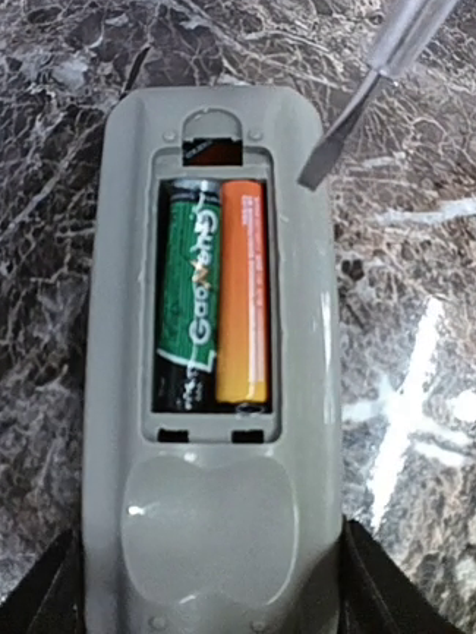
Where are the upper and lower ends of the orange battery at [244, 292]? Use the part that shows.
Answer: [247, 180] and [239, 403]
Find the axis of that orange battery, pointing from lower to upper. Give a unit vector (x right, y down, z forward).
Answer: x=0.04, y=-0.98, z=0.21
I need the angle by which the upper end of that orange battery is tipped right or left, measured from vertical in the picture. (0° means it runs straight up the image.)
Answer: 2 degrees right
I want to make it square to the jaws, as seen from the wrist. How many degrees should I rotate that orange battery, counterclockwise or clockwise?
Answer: turn it 6 degrees counterclockwise
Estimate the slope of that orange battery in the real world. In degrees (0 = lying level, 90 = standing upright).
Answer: 2 degrees
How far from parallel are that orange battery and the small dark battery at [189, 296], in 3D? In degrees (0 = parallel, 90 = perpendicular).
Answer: 1 degree
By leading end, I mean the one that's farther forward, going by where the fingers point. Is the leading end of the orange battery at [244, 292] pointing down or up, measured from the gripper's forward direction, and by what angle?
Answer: 51 degrees up
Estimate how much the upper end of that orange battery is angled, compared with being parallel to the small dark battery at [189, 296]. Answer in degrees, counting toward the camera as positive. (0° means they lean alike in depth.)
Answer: -1
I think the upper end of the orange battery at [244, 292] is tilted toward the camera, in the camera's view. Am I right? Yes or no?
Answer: no
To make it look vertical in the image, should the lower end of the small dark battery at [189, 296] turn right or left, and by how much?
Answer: turn it 4 degrees right
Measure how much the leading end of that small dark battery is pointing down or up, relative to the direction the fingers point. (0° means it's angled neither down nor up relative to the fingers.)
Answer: 52 degrees up
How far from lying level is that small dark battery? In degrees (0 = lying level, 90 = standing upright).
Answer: 3 degrees
